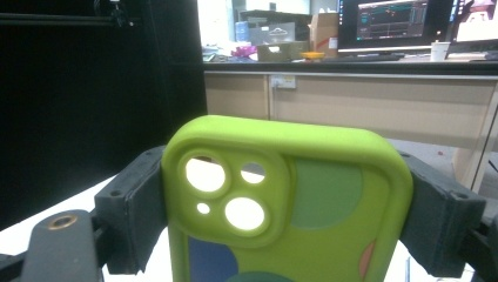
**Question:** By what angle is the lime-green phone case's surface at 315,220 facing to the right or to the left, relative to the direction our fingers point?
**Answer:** 6 degrees to the left

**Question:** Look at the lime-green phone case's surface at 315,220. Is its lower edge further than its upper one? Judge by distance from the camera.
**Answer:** yes

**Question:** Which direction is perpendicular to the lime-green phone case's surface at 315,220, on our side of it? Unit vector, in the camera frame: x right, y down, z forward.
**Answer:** x=-0.11, y=0.27, z=-0.96

